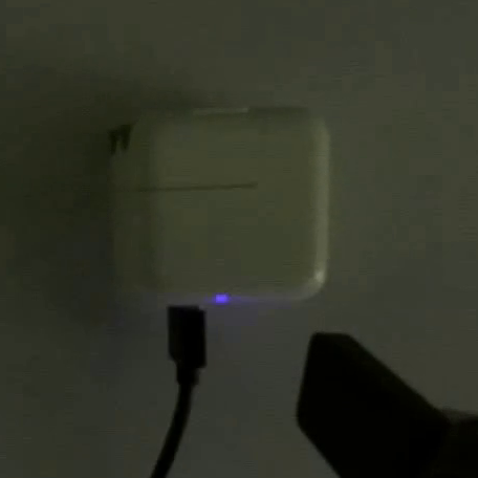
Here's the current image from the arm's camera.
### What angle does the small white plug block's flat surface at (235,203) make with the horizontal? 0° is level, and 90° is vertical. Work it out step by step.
Normal (right, down, forward): (0.32, 0.04, -0.95)
Up: (0.37, 0.03, -0.93)
Result: 3°

